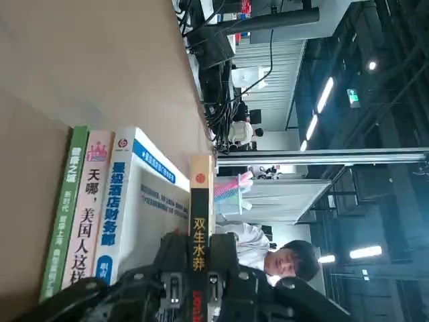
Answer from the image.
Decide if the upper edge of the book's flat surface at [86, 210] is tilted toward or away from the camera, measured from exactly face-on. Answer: Away.
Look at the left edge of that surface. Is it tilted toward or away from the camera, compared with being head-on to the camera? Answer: Away.
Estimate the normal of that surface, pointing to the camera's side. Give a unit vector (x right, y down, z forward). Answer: (-0.11, -0.32, -0.94)
